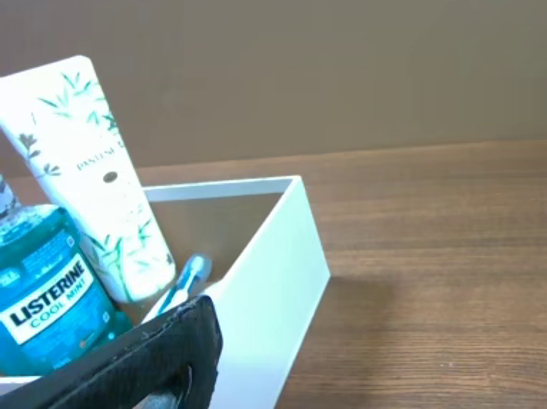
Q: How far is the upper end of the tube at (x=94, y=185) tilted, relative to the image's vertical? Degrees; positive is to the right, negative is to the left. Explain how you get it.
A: Ends: upper (x=35, y=63); lower (x=147, y=297)
Result: -26
